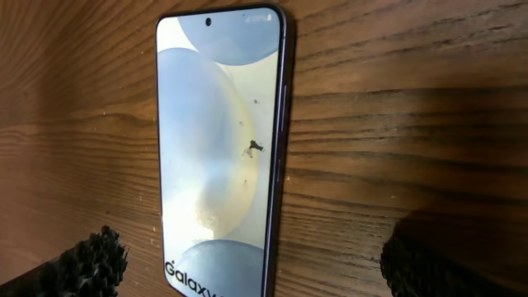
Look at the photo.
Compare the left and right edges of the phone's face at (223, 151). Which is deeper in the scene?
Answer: the left edge
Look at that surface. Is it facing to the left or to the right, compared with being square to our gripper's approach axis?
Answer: to the left
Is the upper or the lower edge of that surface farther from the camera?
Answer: the lower edge
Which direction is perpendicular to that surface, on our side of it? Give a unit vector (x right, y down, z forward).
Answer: [-0.54, 0.18, -0.82]
